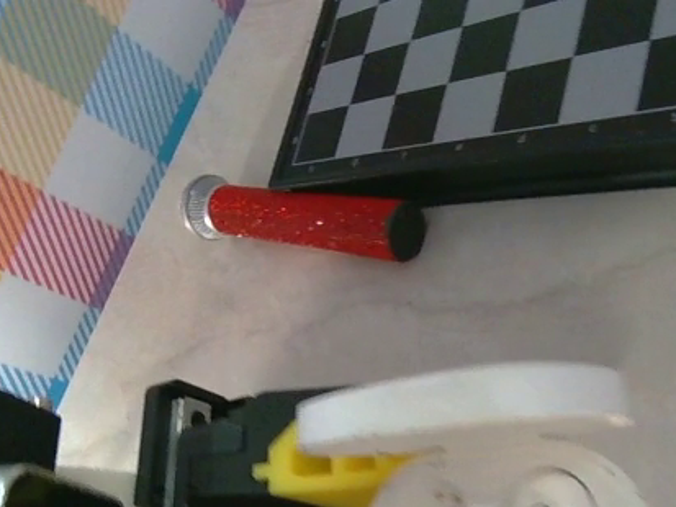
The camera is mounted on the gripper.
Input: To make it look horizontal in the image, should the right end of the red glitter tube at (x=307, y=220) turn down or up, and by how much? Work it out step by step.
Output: Ends: right (x=425, y=237); left (x=183, y=202)
Result: Turn it up by 8°.
